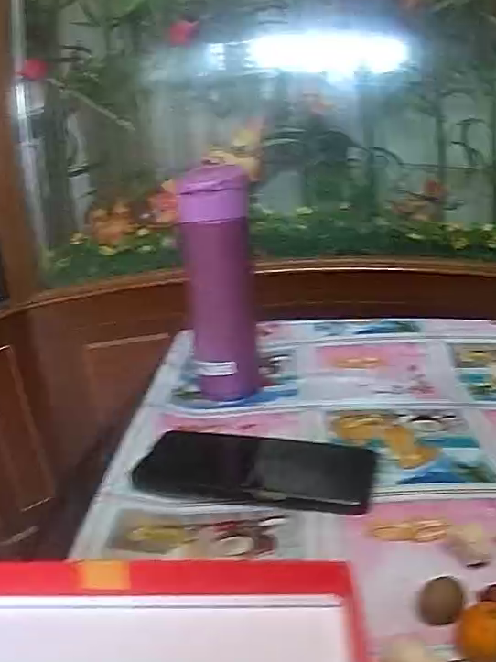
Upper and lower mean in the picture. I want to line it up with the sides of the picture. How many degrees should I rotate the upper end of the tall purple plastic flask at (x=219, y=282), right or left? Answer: turn it 5° right
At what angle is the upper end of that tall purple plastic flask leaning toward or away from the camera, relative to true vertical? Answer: 0°
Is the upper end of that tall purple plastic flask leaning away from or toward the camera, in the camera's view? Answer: toward
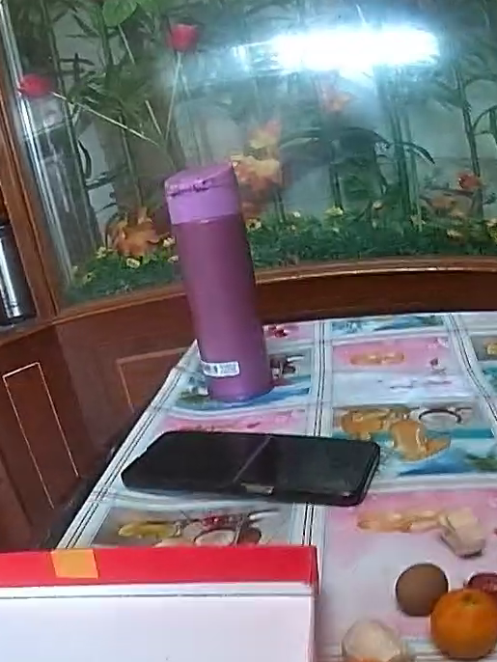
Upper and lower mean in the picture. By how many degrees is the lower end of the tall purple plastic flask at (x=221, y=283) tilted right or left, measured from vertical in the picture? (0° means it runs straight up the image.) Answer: 11° right
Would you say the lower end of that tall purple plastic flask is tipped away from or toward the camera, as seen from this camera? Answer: away
